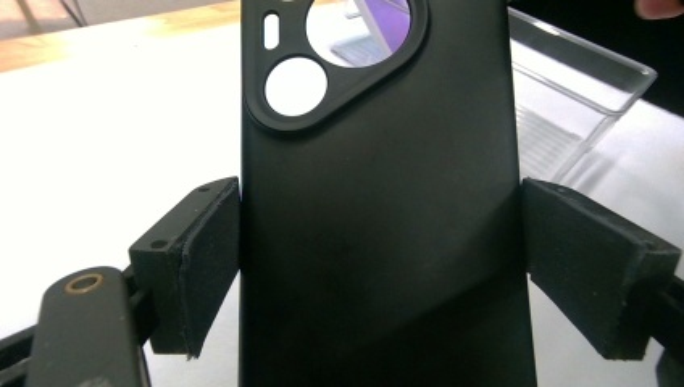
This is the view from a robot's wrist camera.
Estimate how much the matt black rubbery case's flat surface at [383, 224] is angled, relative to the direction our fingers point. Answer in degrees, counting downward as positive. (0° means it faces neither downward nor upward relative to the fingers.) -22
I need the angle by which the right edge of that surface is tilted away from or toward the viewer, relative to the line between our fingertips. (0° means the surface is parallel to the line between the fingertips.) Toward by 2 degrees.
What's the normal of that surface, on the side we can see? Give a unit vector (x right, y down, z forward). x=-0.04, y=-0.07, z=-1.00
